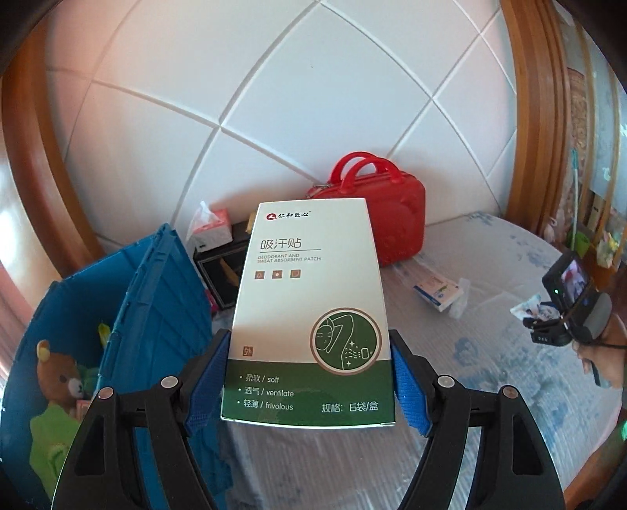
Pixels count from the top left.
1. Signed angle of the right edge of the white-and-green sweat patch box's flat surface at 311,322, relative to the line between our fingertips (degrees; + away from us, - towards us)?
-4
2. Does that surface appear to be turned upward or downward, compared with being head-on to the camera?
Upward.
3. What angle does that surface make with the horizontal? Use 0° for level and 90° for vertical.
16°.
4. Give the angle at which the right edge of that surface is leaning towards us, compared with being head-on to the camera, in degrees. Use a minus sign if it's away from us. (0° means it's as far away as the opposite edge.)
3
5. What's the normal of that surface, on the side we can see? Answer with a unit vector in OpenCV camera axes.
x=-0.05, y=-0.62, z=-0.78
